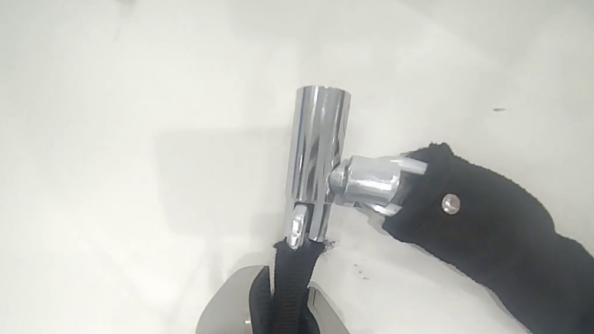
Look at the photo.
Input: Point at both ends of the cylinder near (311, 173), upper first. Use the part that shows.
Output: (322, 86) and (302, 246)
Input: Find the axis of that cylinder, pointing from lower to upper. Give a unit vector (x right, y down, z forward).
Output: (0.11, -0.99, 0.02)
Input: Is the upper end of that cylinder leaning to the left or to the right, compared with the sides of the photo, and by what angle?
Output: 7 degrees right.
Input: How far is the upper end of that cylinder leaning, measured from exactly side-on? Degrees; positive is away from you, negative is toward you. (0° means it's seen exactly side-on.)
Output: 0
